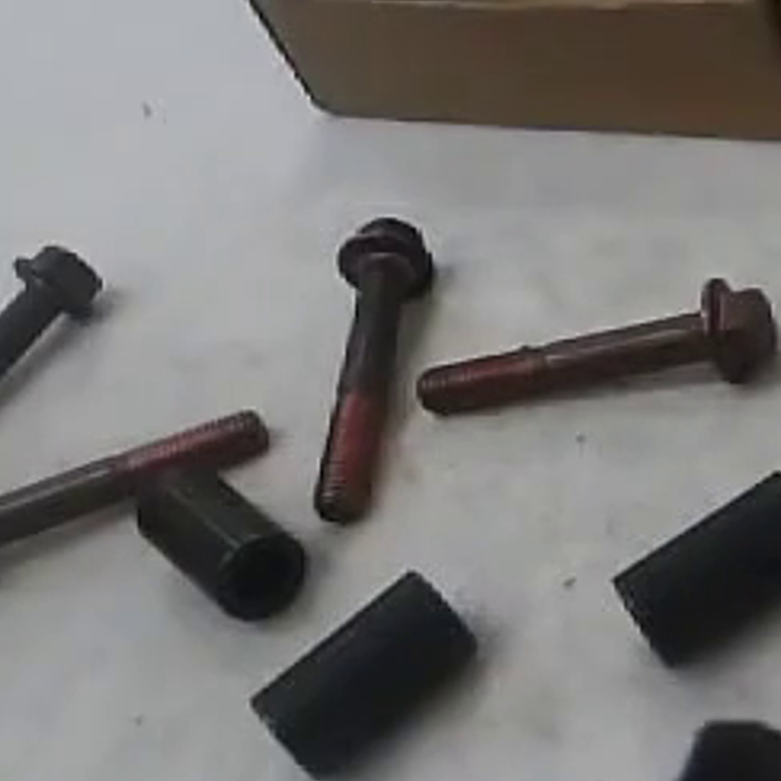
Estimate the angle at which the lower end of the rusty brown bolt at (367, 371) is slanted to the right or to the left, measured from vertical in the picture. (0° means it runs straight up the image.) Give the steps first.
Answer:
Ends: lower (338, 523); upper (396, 219)
Result: left by 11 deg
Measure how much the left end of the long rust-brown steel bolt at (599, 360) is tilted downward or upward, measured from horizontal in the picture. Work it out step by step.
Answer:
Ends: left (419, 399); right (774, 322)
Result: down by 12 deg
